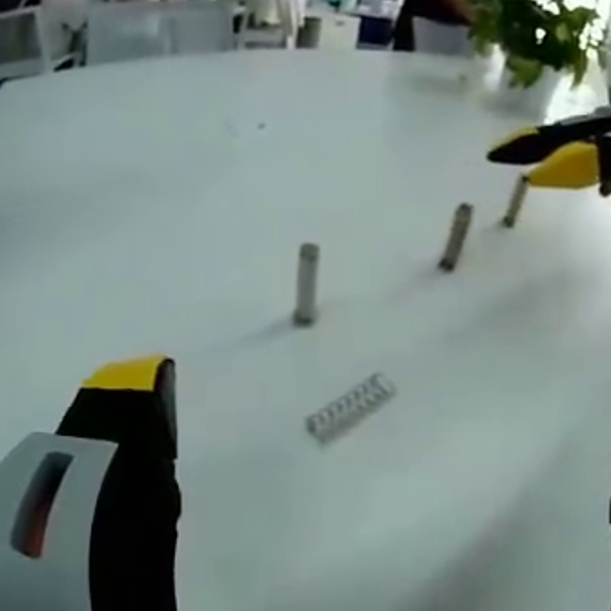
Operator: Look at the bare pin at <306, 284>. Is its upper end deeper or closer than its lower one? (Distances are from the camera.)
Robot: closer
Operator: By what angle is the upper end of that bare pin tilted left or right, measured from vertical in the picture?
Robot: right by 3 degrees
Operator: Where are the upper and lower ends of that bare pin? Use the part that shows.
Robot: <309, 242> and <304, 326>
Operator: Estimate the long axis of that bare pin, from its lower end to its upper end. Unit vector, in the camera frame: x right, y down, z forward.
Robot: (0.04, -0.68, -0.73)
